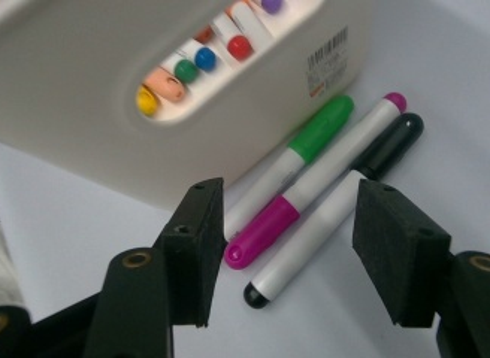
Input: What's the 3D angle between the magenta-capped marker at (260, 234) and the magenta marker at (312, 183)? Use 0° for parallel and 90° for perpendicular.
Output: 0 degrees
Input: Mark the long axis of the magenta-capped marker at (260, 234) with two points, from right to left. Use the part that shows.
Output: (290, 204) and (228, 264)
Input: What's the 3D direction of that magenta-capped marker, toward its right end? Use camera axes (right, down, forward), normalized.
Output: [0.72, -0.69, 0.07]
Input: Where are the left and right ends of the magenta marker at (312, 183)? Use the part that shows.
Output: (229, 264) and (402, 95)
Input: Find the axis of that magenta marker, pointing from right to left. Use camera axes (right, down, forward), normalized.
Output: [-0.72, 0.69, -0.07]
